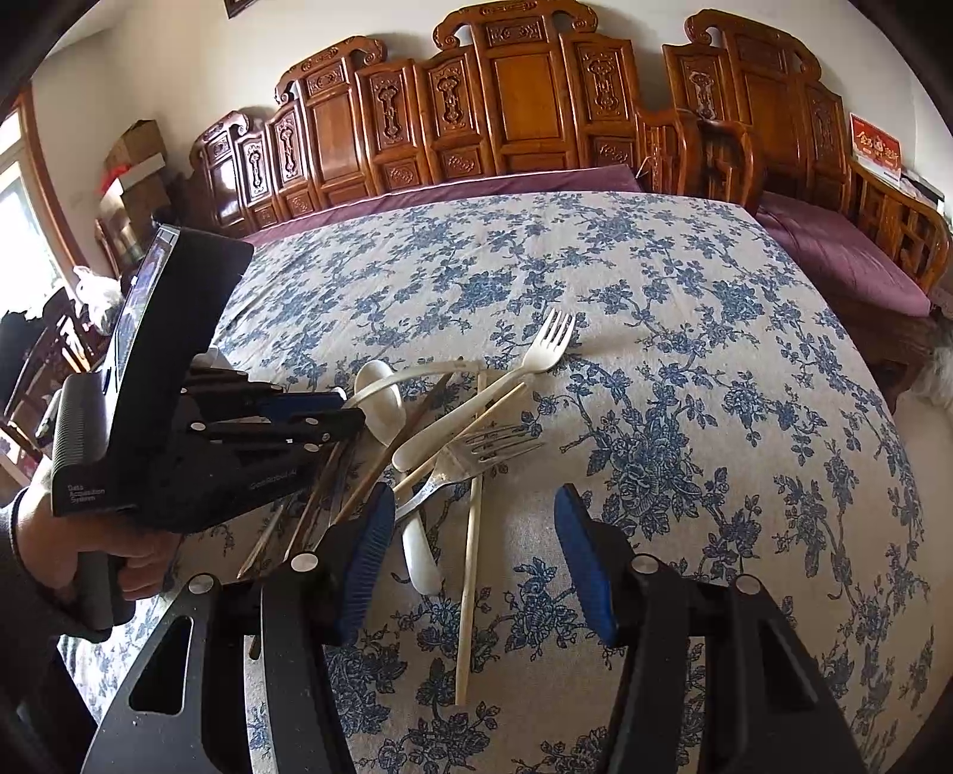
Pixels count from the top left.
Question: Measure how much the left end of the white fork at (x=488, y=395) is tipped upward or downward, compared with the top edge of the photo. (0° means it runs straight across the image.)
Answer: Down by 38 deg.

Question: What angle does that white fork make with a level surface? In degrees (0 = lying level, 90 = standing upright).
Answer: 4 deg.

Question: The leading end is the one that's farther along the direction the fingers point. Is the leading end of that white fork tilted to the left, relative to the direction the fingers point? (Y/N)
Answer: N

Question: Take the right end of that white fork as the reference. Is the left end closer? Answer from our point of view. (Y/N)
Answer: Y

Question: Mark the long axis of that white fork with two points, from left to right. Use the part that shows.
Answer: (x=394, y=466) and (x=580, y=323)

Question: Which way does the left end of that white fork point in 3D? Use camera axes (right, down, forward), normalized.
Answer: (-0.72, 0.54, -0.43)

